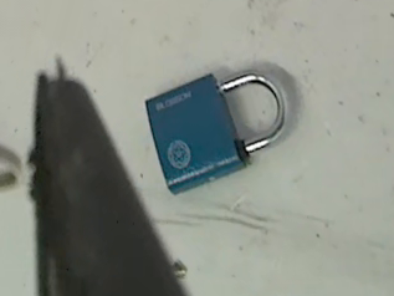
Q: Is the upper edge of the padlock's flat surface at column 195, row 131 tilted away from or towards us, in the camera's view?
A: Away
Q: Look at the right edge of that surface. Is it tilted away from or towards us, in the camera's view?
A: Towards
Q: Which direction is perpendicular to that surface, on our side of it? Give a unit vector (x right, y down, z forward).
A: (-0.29, -0.30, -0.91)
